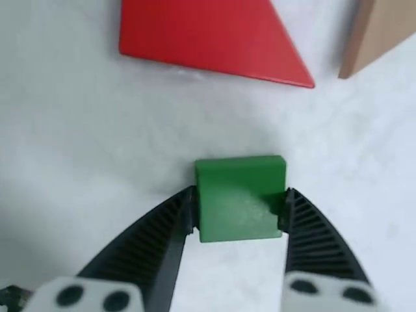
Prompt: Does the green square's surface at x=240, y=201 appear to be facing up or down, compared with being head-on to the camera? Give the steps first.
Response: Normal (right, down, forward): [0.04, 0.33, -0.94]
Result: Down.

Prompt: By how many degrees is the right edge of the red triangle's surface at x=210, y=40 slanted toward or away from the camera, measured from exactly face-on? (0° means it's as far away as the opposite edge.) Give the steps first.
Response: Normal (right, down, forward): [0.04, 0.32, -0.95]
Result: 3 degrees away from the camera.

